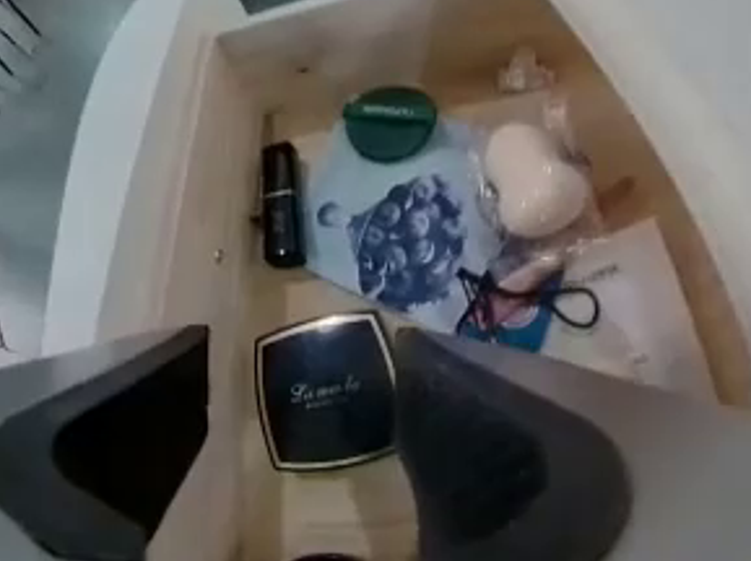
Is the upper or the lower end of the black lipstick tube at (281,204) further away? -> Upper.
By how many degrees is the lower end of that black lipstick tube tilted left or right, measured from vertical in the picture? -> Right by 2°.
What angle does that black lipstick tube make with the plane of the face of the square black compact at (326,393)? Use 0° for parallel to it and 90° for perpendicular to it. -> 1°.
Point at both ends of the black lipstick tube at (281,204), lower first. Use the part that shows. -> (284,268) and (279,141)
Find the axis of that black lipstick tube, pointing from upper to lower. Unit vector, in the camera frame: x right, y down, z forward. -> (0.14, 0.96, -0.23)
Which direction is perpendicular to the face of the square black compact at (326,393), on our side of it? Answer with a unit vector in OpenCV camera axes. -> (-0.13, -0.23, -0.96)
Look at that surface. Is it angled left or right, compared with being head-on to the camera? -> Left.
